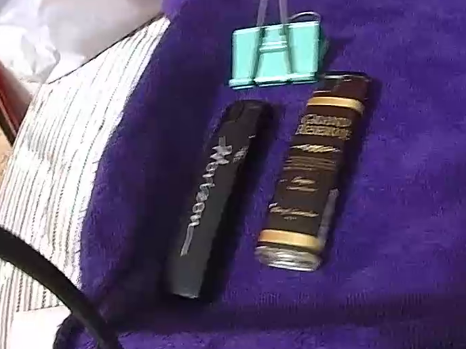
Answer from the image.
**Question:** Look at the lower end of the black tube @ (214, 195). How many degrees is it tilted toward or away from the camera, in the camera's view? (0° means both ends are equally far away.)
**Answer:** Toward by 22°.

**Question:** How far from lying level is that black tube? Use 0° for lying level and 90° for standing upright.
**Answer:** 0°.

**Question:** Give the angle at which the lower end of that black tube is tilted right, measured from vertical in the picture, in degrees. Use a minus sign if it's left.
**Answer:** -18

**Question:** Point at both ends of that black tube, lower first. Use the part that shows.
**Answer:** (187, 298) and (253, 96)

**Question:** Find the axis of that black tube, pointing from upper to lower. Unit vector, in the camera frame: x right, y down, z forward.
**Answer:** (-0.31, 0.86, -0.40)

